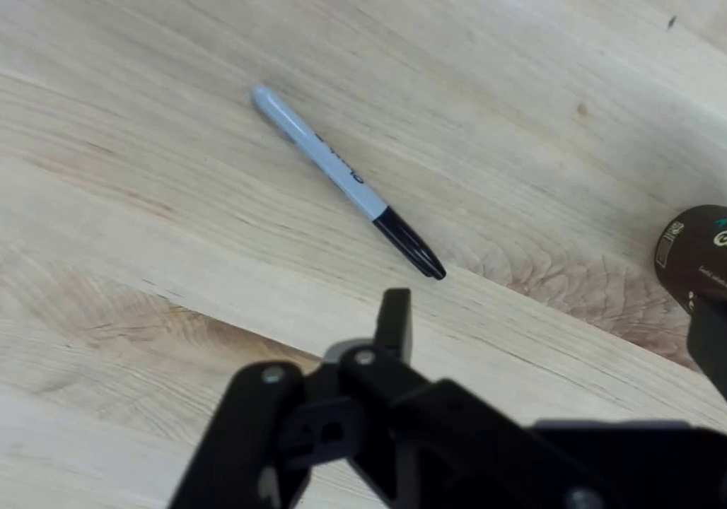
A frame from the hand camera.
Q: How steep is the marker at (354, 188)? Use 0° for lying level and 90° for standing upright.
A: 0°.
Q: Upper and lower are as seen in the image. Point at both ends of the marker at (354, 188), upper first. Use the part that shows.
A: (255, 87) and (442, 278)
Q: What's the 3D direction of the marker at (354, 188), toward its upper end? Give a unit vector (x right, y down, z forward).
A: [-0.70, -0.69, -0.18]
